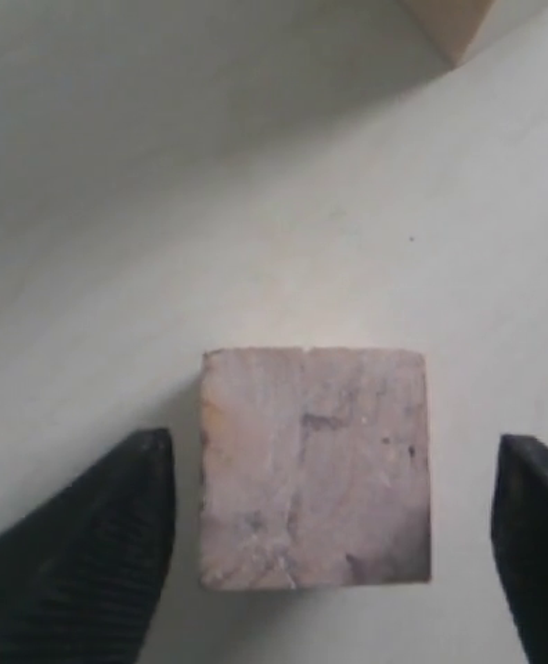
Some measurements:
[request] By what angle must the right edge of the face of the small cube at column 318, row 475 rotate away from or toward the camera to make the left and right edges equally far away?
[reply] Turn it 4 degrees toward the camera.
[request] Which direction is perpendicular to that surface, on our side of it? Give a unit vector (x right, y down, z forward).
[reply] [0.01, -0.08, -1.00]
